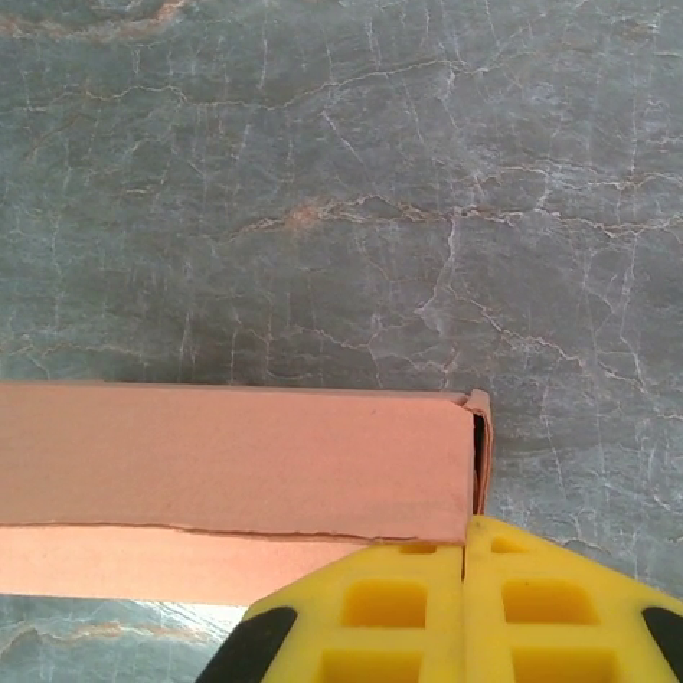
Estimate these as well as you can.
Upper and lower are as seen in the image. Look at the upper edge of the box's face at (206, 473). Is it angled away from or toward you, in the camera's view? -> away from me
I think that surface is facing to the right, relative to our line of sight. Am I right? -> no
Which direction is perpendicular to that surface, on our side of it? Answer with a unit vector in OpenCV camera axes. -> [-0.22, -0.64, -0.74]
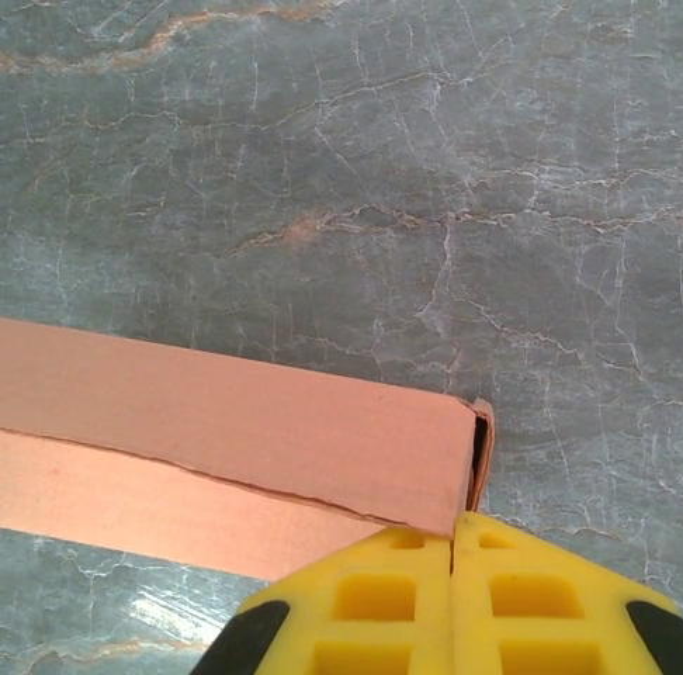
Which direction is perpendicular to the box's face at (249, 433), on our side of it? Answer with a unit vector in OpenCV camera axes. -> [-0.10, -0.72, -0.69]
